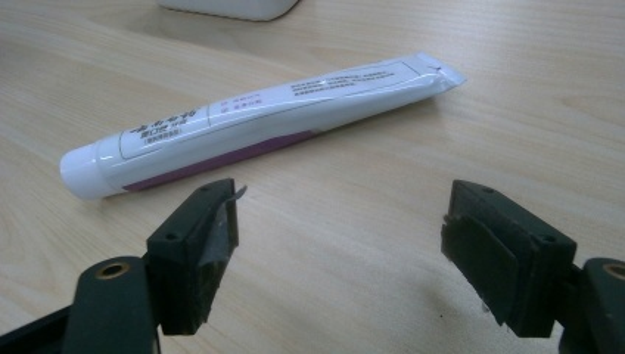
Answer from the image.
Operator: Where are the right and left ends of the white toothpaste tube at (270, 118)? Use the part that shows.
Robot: (462, 62) and (63, 180)
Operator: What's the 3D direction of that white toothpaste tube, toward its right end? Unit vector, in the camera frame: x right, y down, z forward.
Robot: (0.96, -0.29, 0.04)
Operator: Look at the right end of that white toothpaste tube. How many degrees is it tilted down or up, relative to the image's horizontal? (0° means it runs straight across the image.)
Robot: 17 degrees up
